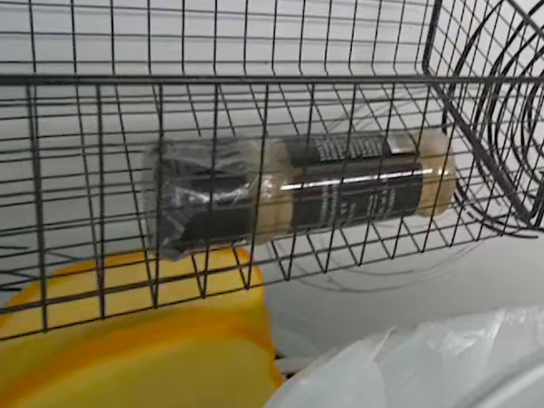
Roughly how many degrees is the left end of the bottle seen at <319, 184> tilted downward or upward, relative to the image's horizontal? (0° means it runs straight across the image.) down by 6 degrees
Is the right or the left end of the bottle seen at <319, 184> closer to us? left
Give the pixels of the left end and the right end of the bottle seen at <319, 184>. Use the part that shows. <149, 202> and <456, 169>
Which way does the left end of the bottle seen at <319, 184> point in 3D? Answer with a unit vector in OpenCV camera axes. x=-0.97, y=0.09, z=-0.22
